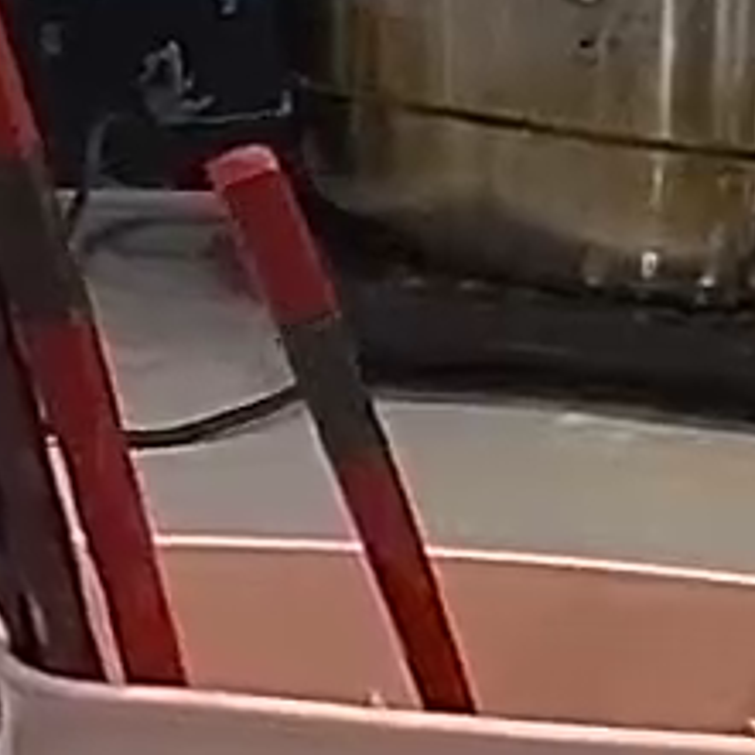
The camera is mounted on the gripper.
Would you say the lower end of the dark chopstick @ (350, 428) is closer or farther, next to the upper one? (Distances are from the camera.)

Farther

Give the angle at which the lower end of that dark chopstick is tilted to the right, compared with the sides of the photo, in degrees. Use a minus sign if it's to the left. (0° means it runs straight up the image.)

21

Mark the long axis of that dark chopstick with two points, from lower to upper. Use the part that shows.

(452, 715) and (235, 148)

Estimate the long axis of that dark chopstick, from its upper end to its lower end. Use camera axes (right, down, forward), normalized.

[0.26, 0.79, 0.55]

